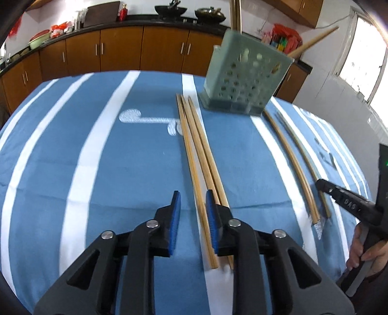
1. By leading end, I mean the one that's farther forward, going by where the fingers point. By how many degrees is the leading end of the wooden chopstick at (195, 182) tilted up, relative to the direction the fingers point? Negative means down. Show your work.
Ends: upper (178, 94); lower (214, 268)
Axis, lower to upper (right, down, forward): [-0.17, -0.79, 0.59]
Fingers: [-0.01, -0.27, 0.96]
Result: 38
